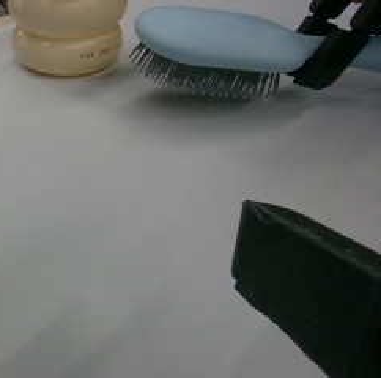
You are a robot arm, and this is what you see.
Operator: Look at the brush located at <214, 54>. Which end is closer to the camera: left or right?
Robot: the left end
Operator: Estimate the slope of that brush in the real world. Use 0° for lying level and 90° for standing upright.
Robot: 9 deg
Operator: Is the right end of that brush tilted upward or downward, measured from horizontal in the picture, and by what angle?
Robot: 10 deg downward
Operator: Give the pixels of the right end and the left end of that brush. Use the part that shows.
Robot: <310, 70> and <132, 40>
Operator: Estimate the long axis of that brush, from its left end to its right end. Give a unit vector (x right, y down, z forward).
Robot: x=0.89, y=0.14, z=0.43
